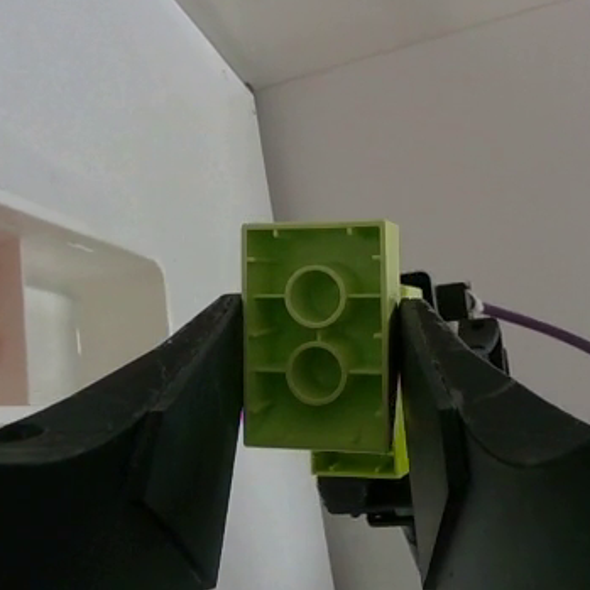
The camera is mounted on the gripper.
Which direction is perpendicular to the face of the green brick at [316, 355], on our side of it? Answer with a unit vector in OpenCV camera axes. (-0.24, -0.13, -0.96)
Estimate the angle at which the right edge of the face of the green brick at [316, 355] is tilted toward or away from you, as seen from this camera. 12° toward
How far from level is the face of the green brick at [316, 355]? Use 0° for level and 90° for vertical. 86°
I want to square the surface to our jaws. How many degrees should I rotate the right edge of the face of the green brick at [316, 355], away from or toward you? turn it 8° away from me
